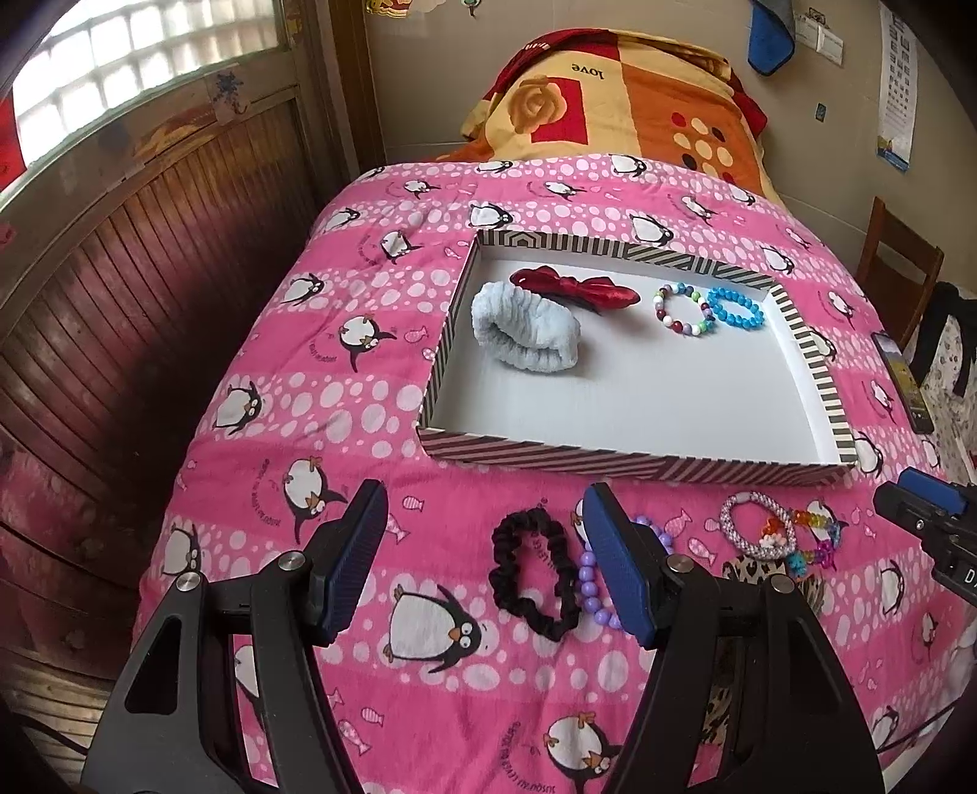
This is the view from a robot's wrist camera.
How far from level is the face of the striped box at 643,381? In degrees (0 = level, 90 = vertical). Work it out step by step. Normal (right, down, forward): (-0.02, -0.57, -0.82)
Up: (-0.01, -0.57, -0.82)
Result: 0 degrees
